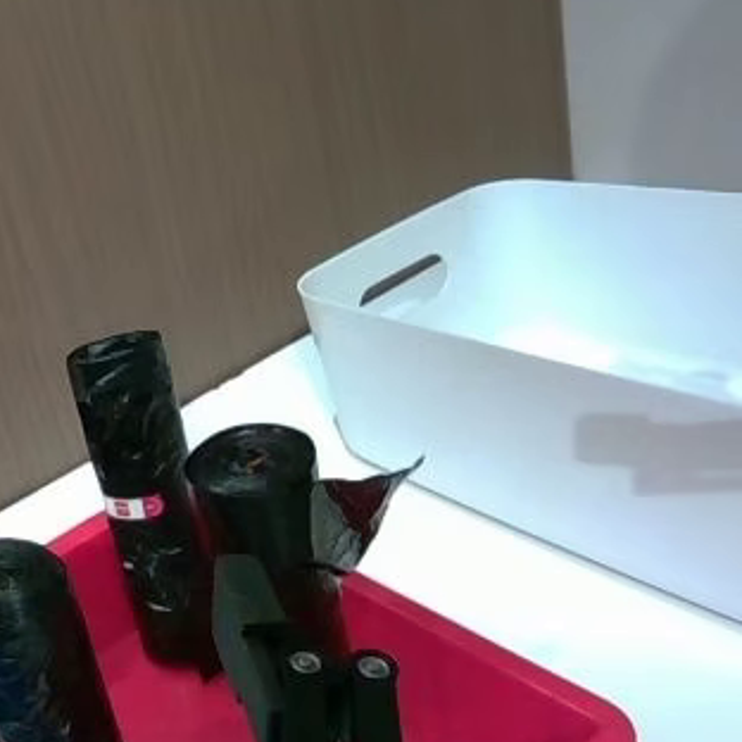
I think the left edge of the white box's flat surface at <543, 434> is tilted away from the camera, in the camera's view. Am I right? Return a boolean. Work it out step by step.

Normal (right, down, forward): x=-0.66, y=0.49, z=-0.57
Result: True

